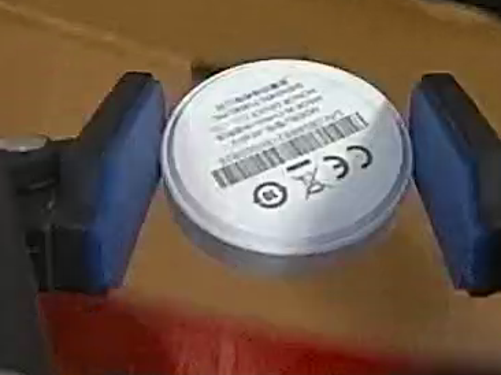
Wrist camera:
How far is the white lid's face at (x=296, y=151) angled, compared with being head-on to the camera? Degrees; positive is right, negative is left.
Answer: -2
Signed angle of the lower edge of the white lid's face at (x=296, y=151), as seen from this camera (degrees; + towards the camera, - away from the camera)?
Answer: 27
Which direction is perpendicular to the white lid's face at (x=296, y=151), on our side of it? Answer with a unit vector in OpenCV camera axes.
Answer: [-0.07, -0.42, -0.90]
